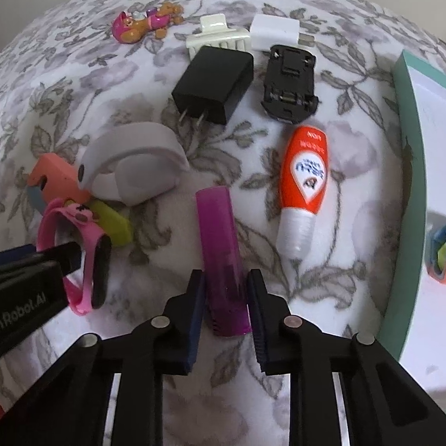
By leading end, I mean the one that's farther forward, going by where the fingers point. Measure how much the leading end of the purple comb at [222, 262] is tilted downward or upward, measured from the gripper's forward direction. 59 degrees up
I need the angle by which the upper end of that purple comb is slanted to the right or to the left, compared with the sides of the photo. 8 degrees left
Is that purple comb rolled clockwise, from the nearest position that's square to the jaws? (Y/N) N
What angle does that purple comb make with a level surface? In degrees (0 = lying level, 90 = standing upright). 1 degree
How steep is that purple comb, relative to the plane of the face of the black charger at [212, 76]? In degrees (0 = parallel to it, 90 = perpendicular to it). 4 degrees
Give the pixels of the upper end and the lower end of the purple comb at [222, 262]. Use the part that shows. [212, 187] and [232, 336]
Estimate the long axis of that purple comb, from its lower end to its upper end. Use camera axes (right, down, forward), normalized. (-0.13, -0.96, 0.24)
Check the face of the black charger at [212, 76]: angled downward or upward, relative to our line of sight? up
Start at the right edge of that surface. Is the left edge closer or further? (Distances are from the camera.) further
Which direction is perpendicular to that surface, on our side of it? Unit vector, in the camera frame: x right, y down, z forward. (-0.11, -0.15, -0.98)
